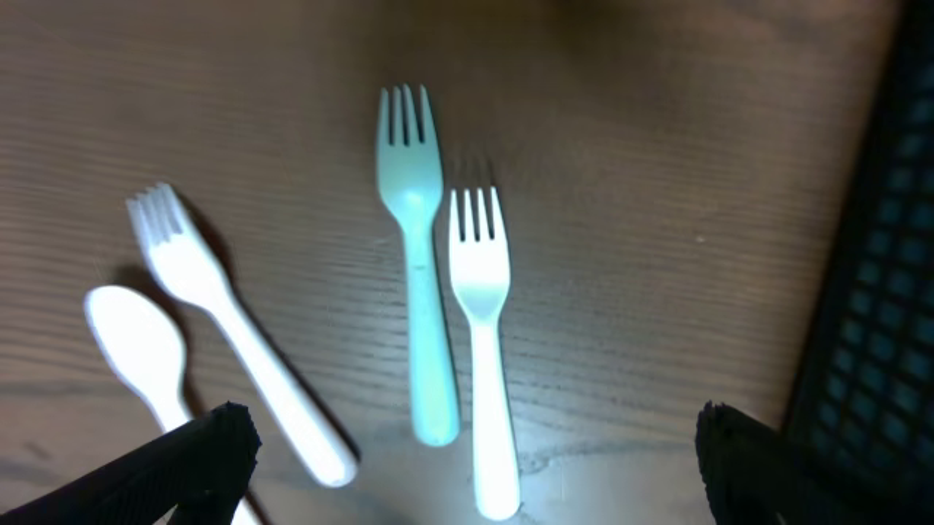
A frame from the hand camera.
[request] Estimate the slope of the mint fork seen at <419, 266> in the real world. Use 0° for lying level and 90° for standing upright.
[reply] 3 degrees.
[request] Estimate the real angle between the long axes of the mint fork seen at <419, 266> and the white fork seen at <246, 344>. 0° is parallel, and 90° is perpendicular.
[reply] 25 degrees.
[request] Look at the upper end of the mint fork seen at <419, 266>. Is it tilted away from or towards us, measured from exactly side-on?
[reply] Towards us.
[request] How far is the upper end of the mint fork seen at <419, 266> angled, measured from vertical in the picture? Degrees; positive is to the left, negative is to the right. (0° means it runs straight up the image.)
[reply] 6
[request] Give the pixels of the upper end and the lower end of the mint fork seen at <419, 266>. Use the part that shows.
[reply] <399, 87> and <439, 445>
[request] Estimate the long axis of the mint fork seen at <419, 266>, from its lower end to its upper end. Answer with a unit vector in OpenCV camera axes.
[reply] (-0.08, -0.96, -0.27)
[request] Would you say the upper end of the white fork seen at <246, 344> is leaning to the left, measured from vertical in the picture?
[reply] Yes.
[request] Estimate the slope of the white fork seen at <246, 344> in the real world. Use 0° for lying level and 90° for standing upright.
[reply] 2 degrees.
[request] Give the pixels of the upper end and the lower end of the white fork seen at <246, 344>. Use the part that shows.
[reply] <137, 194> and <348, 482>
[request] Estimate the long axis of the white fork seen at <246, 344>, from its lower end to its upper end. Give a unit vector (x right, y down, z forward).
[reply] (-0.49, -0.84, -0.21)
